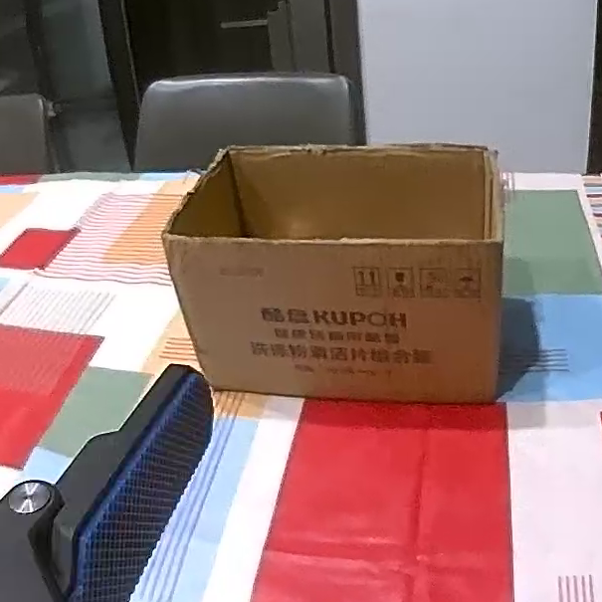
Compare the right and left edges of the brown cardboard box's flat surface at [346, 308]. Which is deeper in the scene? left
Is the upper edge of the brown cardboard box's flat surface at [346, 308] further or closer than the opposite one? closer
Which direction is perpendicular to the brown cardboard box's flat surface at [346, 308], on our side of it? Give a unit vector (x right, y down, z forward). (-0.23, 0.63, -0.74)
